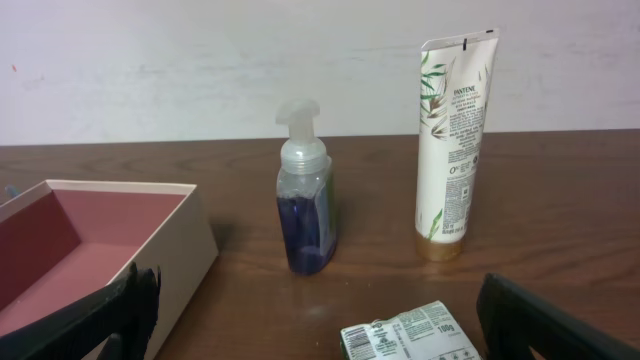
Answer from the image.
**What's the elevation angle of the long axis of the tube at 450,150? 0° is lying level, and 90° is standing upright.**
86 deg

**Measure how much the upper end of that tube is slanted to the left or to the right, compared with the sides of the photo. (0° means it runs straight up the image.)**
to the right by 6 deg

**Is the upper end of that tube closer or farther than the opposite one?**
closer

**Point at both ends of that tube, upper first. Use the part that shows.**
462,31 and 438,261

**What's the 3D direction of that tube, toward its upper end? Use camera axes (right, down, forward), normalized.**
x=-0.08, y=-0.89, z=-0.45

